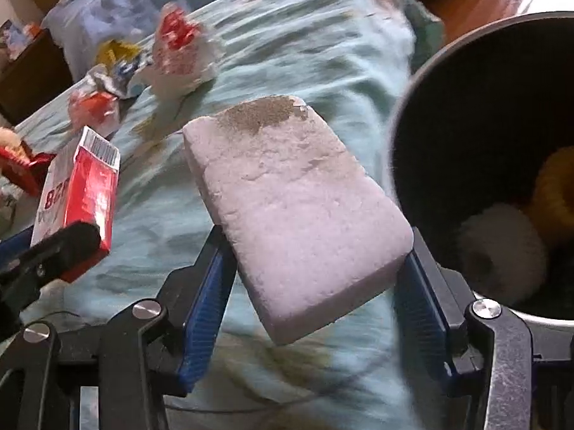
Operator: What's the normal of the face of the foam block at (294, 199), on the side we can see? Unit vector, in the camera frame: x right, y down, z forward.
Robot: [-0.01, -0.54, -0.84]
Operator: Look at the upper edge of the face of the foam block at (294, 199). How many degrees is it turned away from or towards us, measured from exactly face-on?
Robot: 35 degrees away from us
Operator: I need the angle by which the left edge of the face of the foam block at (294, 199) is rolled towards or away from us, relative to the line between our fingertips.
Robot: 2 degrees towards us
